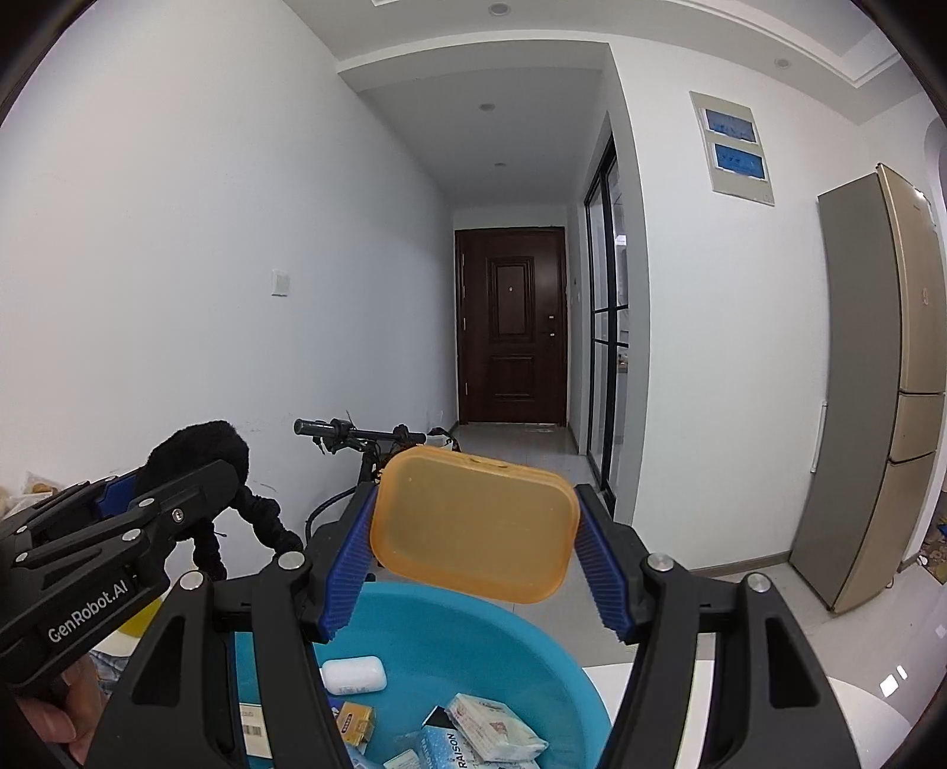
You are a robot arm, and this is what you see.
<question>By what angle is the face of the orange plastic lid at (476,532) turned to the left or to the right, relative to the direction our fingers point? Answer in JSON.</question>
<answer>{"direction": "left", "degrees": 8}</answer>
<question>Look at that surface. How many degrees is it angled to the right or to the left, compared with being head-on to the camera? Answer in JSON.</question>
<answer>{"direction": "left", "degrees": 6}</answer>
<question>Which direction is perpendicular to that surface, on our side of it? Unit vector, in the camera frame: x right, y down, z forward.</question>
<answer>(-0.12, -0.22, -0.97)</answer>
